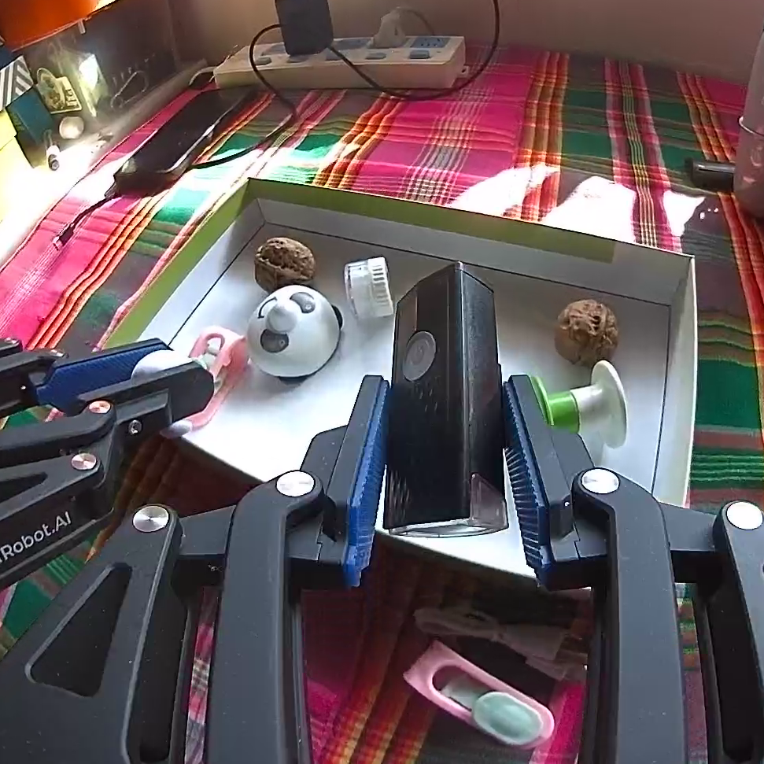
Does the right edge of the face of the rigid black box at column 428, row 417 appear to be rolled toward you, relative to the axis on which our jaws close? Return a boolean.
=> True
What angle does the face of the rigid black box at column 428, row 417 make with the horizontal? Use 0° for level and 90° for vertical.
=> 37°
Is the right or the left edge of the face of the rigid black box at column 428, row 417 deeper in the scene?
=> The left edge
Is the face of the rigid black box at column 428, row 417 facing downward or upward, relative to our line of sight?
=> Upward
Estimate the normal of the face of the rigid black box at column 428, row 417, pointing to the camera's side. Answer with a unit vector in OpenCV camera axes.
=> (-0.72, -0.30, -0.63)
